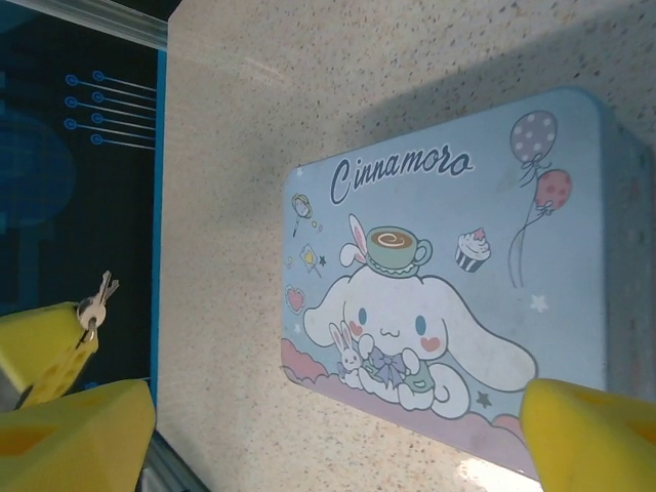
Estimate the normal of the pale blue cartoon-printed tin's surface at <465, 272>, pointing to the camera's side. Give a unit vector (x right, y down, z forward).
[-0.77, -0.02, -0.63]
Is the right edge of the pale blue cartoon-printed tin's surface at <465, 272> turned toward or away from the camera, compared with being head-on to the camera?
toward the camera
